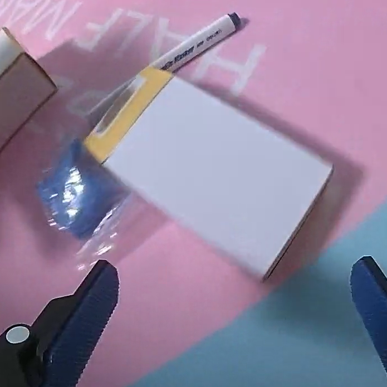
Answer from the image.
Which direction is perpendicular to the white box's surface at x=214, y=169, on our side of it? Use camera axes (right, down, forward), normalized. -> [-0.23, -0.26, -0.94]
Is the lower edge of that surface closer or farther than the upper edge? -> Closer.
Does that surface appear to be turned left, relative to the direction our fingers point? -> Yes.
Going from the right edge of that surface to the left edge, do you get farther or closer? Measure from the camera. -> Farther.
